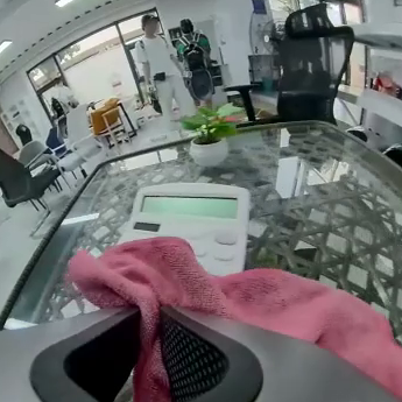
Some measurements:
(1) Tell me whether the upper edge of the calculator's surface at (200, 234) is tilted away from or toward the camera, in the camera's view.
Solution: Away.
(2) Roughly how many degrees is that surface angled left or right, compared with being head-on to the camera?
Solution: 9 deg left.
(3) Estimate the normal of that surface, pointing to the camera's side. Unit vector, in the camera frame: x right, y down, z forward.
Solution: [-0.15, -0.59, -0.79]
